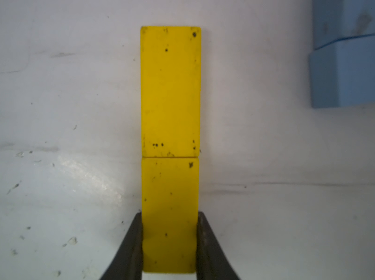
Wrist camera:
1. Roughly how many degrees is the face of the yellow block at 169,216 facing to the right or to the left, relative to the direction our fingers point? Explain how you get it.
Normal (right, down, forward): [0.15, 0.11, -0.98]
Fingers: [-0.10, -0.47, 0.87]
Result: 2 degrees to the right.
